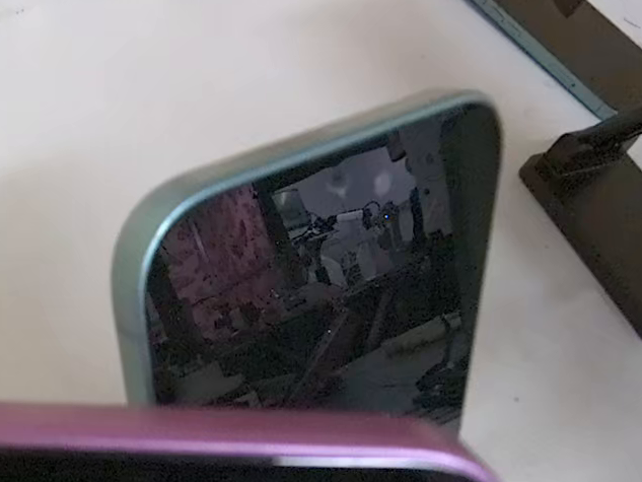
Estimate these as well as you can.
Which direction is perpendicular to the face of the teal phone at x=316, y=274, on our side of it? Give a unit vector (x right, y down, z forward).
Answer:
x=0.68, y=0.24, z=-0.69
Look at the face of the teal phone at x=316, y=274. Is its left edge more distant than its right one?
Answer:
No
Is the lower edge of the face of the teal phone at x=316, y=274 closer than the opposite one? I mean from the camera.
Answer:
No
